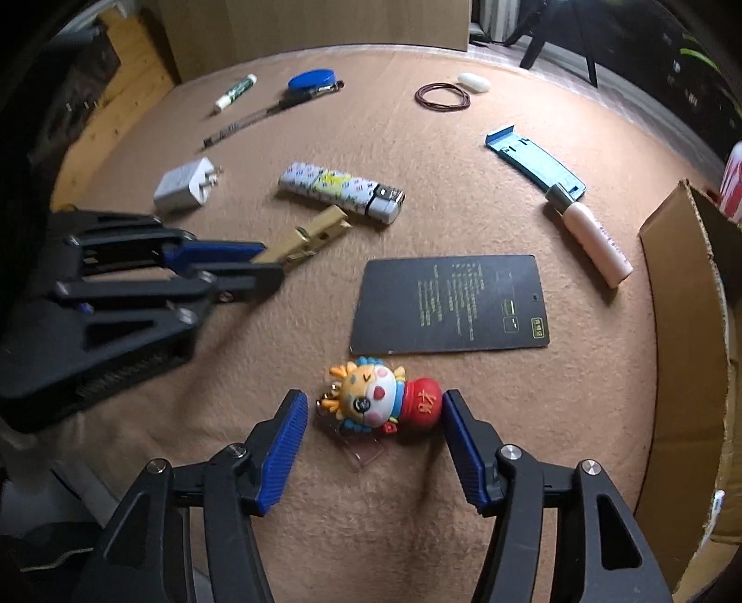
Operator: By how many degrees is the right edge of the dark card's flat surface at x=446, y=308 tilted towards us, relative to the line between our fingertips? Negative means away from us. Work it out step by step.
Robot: Normal (right, down, forward): (-0.12, -0.36, -0.93)
Line between the fingertips: (1.00, 0.00, 0.00)
Result: 7
